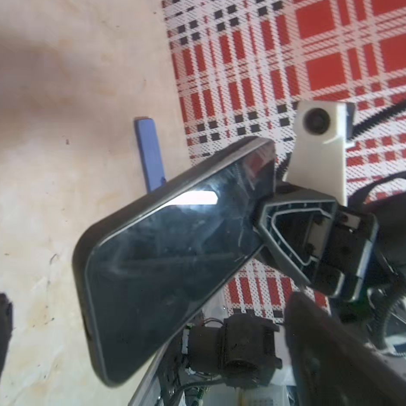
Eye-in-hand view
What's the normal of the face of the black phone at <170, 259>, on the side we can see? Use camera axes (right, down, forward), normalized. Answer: (0.78, 0.24, -0.58)
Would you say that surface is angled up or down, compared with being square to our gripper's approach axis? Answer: Up
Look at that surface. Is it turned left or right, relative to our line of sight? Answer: Right
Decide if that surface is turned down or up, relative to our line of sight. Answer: Down
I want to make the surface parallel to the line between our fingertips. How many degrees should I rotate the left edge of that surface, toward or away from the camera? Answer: Turn it 41° away from the camera
